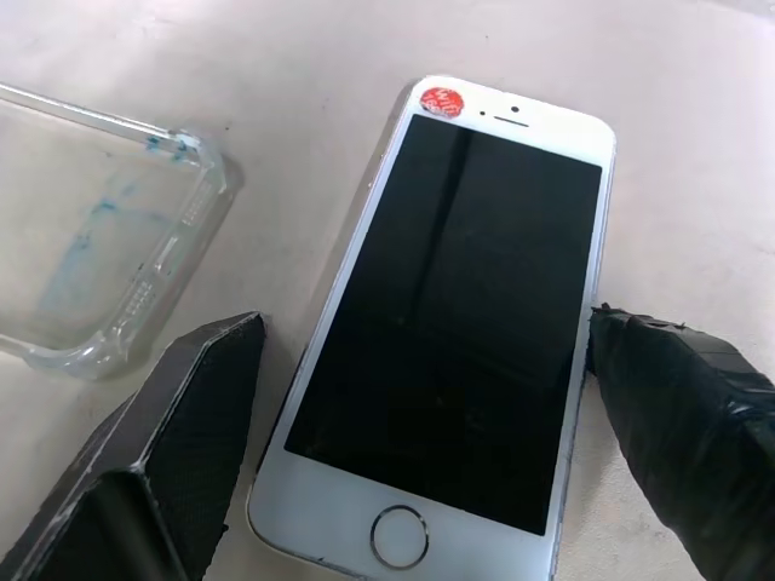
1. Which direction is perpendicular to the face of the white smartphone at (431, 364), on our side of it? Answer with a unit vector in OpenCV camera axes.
[0.08, -0.42, -0.90]
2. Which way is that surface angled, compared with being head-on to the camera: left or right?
right
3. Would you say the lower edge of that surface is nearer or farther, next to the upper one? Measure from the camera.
nearer
